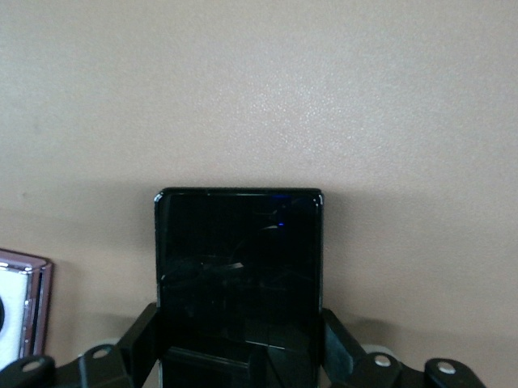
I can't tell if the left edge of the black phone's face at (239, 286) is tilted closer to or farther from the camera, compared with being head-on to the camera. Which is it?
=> farther
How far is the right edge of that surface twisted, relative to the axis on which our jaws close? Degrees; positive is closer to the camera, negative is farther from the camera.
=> 6
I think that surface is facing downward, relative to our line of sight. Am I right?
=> yes
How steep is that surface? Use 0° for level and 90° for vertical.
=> 2°
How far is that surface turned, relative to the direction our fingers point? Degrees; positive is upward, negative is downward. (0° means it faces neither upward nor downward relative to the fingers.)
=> 0
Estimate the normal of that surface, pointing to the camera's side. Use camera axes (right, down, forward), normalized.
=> x=-0.11, y=0.08, z=-0.99
